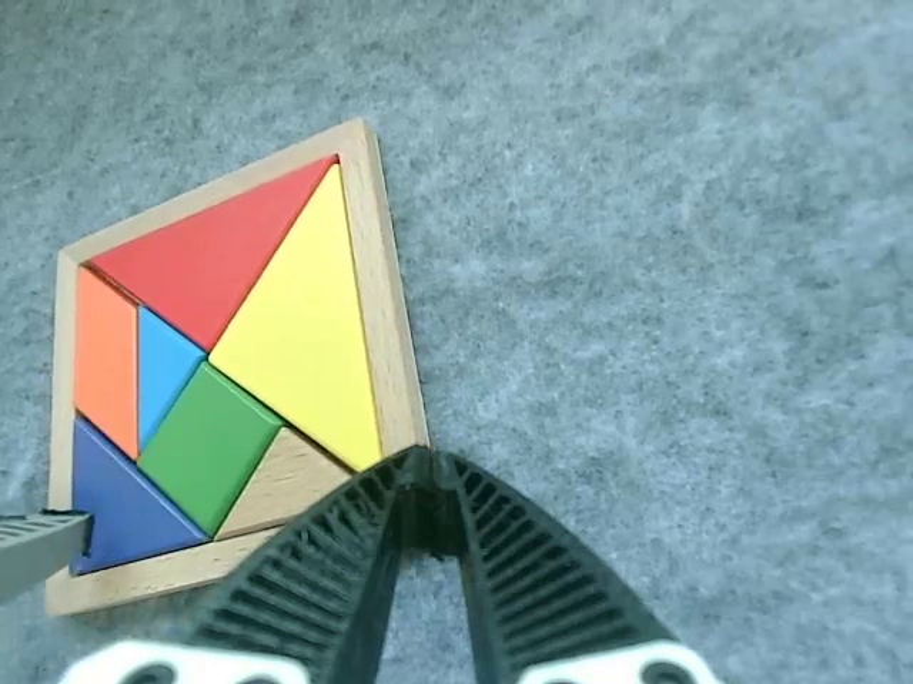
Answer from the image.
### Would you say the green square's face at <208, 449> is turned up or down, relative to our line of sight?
up

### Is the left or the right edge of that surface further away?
the left edge

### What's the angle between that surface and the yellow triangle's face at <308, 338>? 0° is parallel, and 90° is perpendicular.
2 deg

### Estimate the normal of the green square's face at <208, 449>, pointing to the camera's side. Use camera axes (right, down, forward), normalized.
[-0.38, -0.27, -0.88]

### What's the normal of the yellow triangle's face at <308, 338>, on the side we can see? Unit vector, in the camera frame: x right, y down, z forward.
[-0.35, -0.28, -0.89]

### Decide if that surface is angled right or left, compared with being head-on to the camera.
left

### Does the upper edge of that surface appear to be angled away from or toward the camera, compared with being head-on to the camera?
away from the camera

